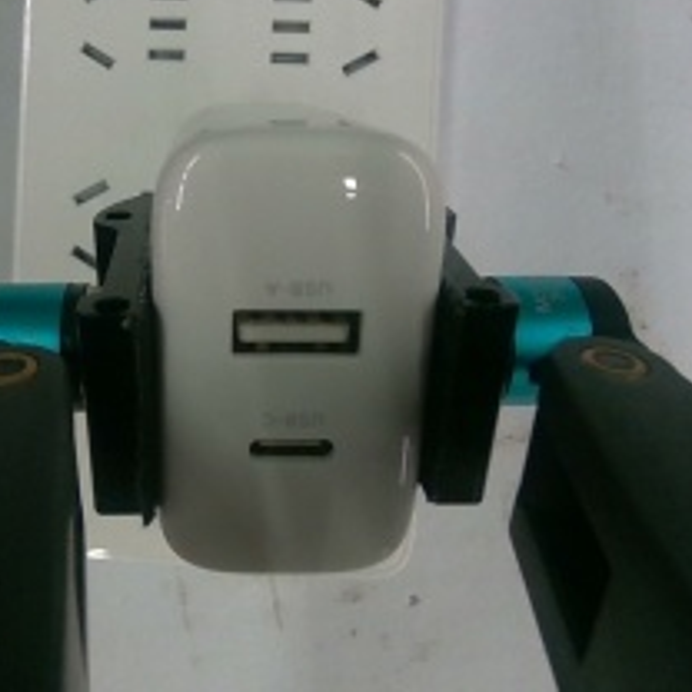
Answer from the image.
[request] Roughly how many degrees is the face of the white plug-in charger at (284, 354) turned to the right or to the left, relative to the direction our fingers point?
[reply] to the left by 2 degrees
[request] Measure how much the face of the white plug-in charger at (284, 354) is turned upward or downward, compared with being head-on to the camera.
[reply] downward by 18 degrees
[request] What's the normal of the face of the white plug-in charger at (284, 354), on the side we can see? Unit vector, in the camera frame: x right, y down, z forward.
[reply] (0.16, 0.30, -0.94)
